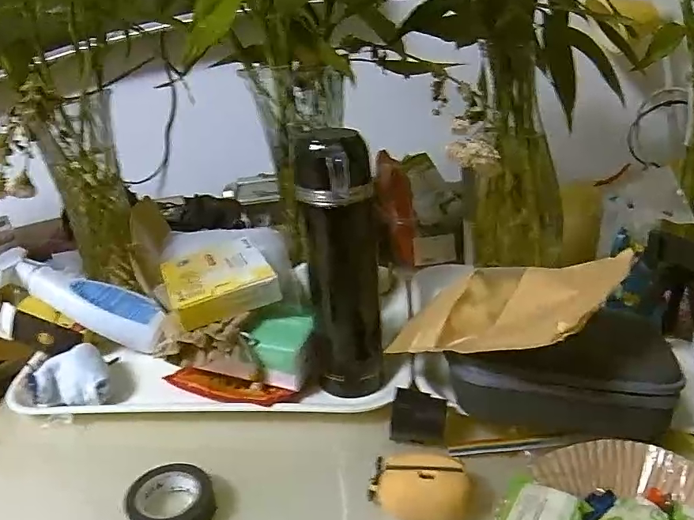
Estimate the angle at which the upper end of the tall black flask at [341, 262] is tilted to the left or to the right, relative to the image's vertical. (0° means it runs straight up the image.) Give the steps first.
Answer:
Ends: upper [328, 128]; lower [348, 397]
Result: To the left by 4 degrees
